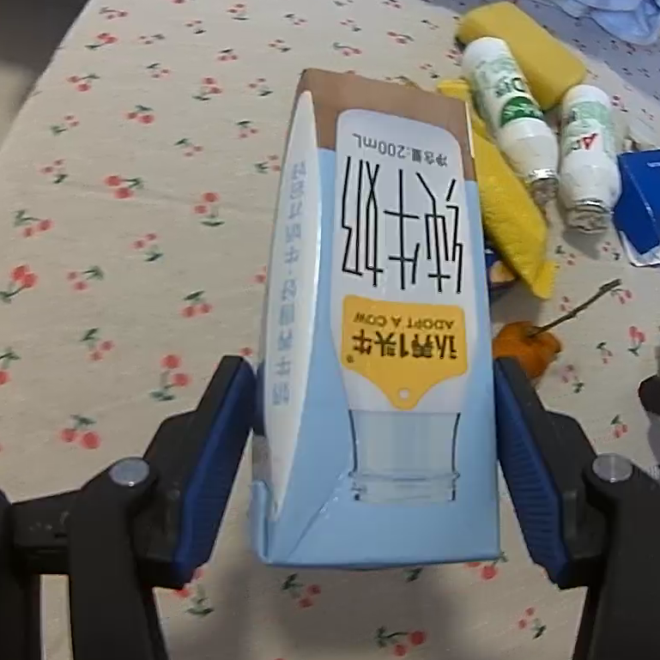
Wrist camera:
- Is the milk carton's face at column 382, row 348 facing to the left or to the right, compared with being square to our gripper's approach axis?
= Right
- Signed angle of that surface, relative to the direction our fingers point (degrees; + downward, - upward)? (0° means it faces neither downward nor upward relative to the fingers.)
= -41
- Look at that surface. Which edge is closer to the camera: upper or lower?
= Lower
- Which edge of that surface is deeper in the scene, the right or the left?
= Right
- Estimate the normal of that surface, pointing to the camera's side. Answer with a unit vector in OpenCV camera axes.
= [0.19, -0.26, -0.95]
